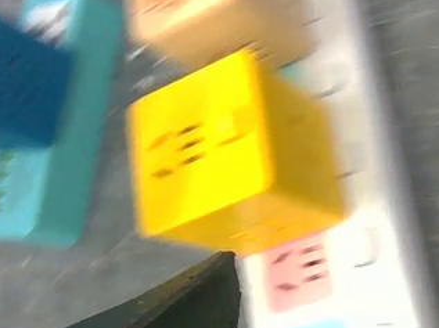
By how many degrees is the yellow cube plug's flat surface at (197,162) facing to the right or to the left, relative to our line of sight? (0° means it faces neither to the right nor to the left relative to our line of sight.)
to the left by 42 degrees
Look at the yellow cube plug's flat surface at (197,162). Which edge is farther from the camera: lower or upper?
the upper edge
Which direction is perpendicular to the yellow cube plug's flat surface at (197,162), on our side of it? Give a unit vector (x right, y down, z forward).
x=-0.62, y=-0.28, z=-0.74
